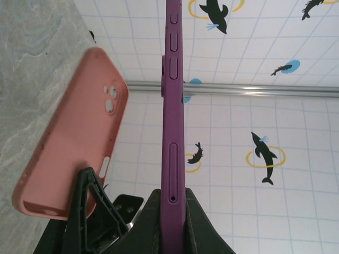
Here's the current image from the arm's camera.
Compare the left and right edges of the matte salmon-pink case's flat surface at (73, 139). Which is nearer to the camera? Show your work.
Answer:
Normal (right, down, forward): x=0.95, y=0.11, z=-0.29
Result: The left edge
